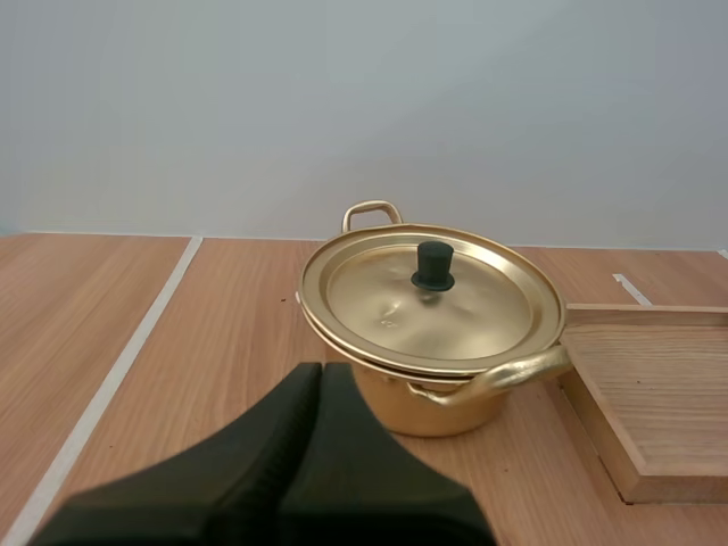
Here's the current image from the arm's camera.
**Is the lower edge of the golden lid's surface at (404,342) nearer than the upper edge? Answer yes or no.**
Yes.

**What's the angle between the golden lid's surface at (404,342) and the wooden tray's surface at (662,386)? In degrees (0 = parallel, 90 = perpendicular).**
0°.

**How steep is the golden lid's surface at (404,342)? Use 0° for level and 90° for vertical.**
0°.

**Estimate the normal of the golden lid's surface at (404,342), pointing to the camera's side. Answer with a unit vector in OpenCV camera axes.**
x=0.04, y=-0.86, z=-0.51

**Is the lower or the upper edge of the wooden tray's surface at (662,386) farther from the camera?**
Upper.

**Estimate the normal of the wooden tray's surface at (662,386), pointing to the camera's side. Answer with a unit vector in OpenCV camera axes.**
x=0.04, y=-0.86, z=-0.52

